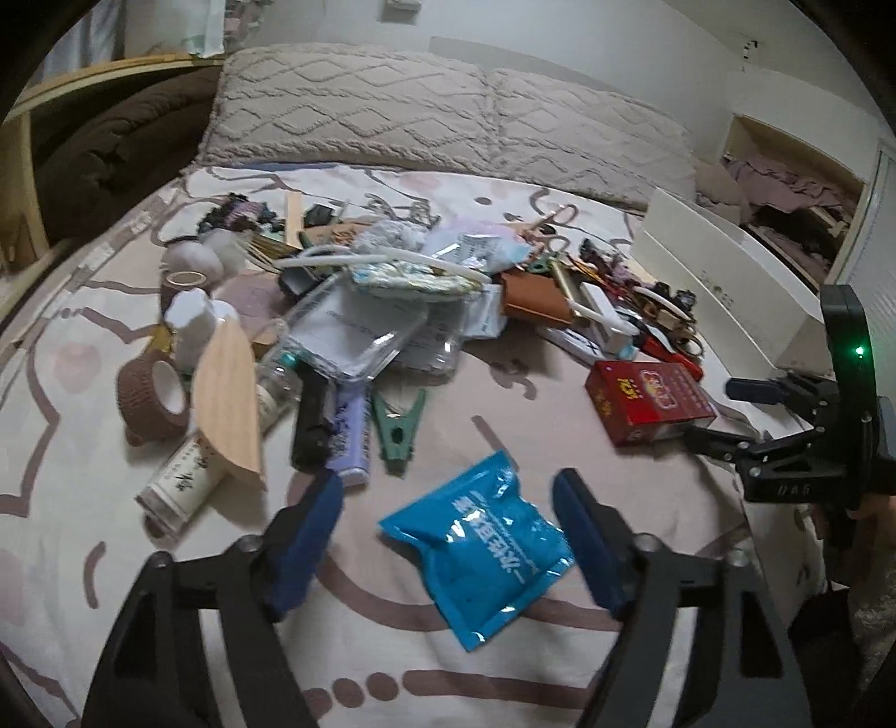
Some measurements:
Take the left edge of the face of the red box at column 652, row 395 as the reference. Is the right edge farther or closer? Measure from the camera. farther
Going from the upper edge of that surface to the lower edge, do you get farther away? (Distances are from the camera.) no
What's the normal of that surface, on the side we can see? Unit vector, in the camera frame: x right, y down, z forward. [0.11, -0.73, -0.67]
